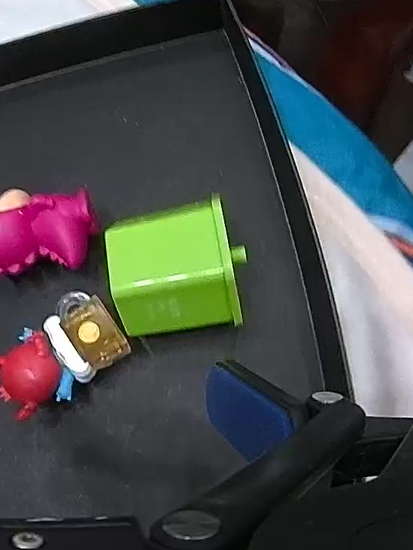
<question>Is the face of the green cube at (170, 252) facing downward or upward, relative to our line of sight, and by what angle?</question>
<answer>17° up</answer>
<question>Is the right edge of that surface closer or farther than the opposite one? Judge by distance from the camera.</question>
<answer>Closer</answer>
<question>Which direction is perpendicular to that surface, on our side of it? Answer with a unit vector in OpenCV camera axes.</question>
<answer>x=-0.16, y=-0.25, z=-0.96</answer>
